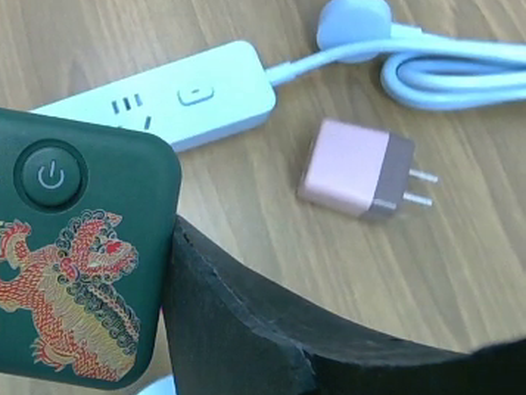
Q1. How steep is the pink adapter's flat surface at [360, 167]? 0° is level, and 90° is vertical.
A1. 1 degree

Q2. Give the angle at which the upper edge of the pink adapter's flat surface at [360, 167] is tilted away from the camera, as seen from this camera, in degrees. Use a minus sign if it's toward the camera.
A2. 16

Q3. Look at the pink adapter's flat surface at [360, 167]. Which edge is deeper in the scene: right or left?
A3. Right

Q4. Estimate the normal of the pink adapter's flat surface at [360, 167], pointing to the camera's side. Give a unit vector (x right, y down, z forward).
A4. (0.12, -0.22, -0.97)

